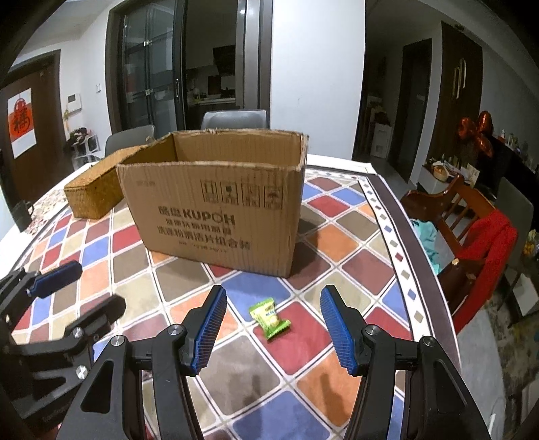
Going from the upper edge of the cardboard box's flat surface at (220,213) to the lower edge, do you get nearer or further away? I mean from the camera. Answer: Further away
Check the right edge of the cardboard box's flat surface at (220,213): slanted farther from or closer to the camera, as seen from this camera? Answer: Closer
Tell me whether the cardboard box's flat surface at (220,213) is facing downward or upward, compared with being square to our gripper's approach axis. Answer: Down
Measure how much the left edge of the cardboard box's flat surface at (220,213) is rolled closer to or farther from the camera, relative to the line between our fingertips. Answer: Farther by 11 degrees
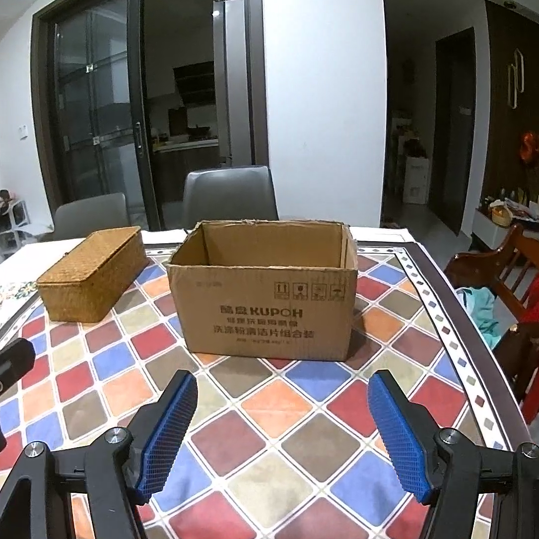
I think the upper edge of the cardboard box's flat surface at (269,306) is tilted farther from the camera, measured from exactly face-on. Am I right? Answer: No
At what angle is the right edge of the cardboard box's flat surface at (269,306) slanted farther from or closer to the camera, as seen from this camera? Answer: Closer by 10 degrees
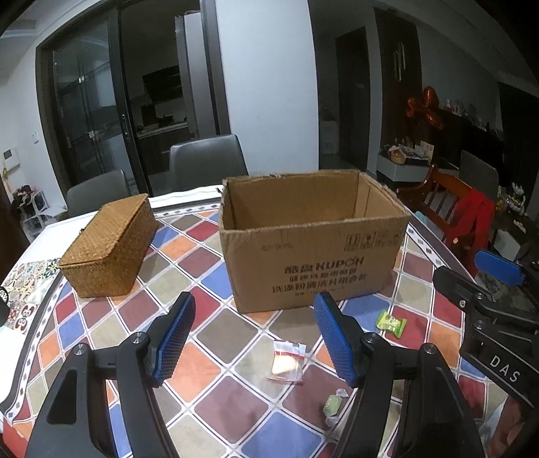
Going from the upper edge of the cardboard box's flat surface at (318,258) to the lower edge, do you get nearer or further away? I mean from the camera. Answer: Further away
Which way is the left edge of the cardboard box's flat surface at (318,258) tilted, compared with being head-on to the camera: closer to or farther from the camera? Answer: Closer
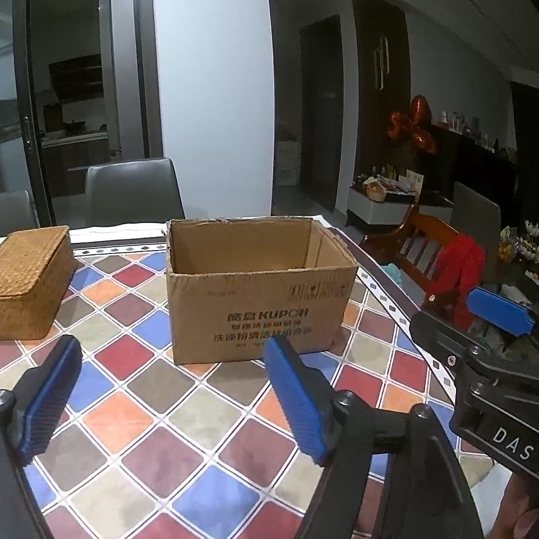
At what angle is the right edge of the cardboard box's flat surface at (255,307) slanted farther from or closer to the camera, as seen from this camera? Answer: Farther by 16 degrees
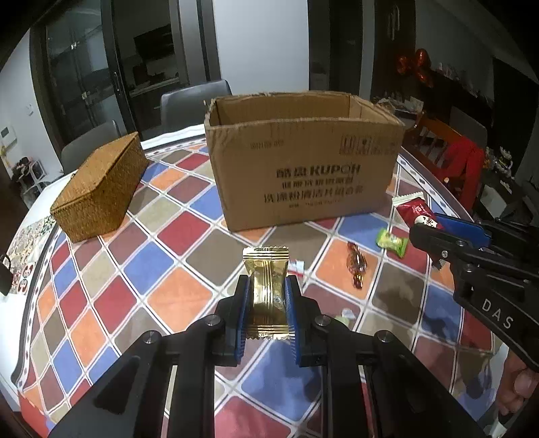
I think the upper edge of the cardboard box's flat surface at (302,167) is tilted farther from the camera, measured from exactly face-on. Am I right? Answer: No
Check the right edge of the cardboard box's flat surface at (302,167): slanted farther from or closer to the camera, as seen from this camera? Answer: Farther
